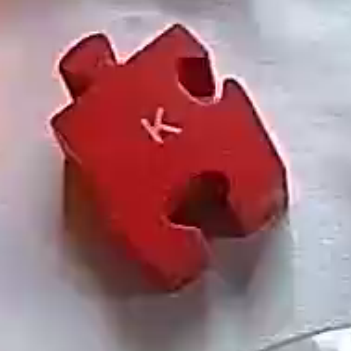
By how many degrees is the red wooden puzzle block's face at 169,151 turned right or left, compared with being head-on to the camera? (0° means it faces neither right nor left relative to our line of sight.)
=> 9° left
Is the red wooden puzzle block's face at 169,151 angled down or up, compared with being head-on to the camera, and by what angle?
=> 24° up
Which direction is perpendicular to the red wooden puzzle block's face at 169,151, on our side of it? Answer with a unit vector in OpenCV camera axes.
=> x=-0.14, y=-0.38, z=-0.91
